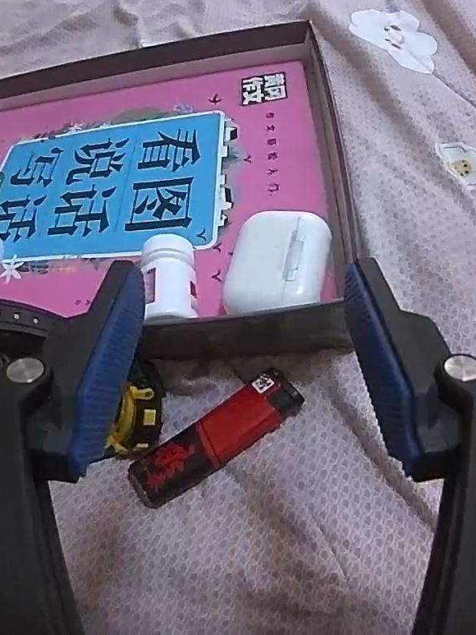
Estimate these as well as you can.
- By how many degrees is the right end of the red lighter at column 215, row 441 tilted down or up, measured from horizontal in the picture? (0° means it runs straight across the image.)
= 35 degrees up
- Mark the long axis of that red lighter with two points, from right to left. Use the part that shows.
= column 291, row 383 and column 136, row 494
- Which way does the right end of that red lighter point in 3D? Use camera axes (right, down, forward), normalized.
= (0.79, -0.60, 0.14)
